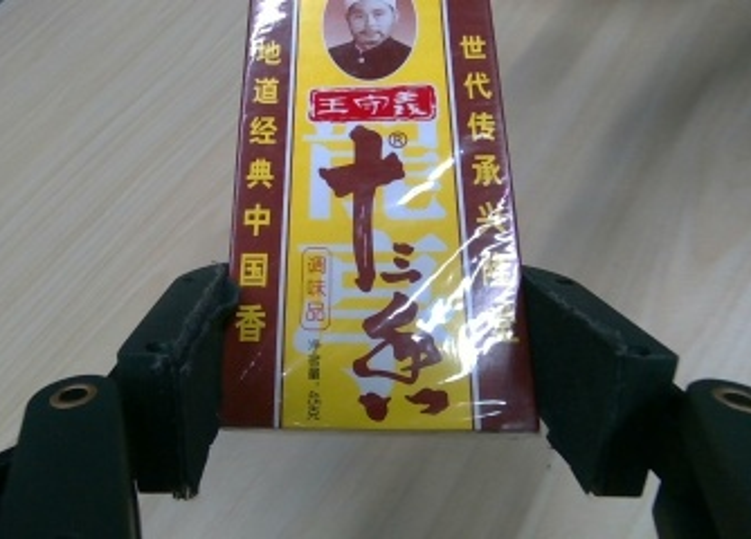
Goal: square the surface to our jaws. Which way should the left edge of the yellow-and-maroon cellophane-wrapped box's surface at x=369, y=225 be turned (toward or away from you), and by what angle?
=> Turn it 3° toward me
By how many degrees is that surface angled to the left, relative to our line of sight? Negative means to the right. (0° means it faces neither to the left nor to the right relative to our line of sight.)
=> -2
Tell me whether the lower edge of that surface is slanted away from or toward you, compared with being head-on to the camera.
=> Toward
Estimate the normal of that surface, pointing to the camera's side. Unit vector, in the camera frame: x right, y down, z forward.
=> [0.04, -0.27, -0.96]
